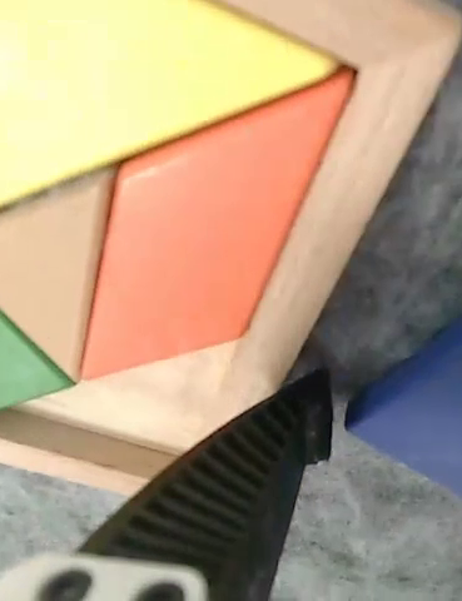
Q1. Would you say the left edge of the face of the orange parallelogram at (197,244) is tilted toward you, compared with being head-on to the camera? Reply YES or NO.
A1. NO

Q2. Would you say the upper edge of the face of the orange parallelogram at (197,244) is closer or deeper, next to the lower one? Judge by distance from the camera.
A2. closer

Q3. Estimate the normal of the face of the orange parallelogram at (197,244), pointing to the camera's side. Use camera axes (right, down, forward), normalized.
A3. [-0.21, 0.65, -0.73]

